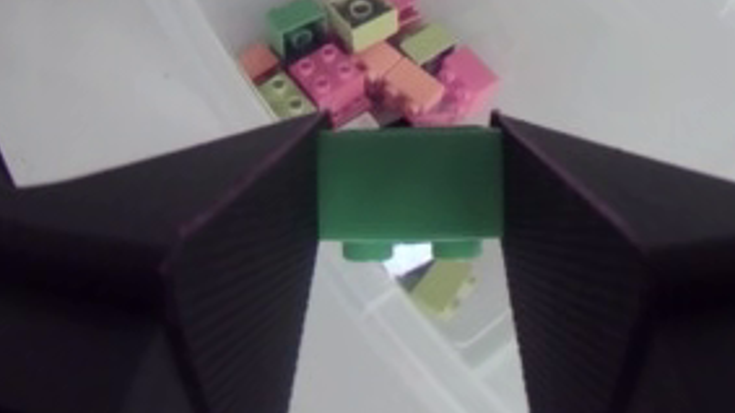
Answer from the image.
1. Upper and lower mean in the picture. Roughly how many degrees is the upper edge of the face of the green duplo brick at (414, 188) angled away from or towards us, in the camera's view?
13° towards us
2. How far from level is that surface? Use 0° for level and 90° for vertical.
35°
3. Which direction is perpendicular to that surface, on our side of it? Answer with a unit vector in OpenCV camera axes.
x=-0.10, y=0.25, z=-0.96
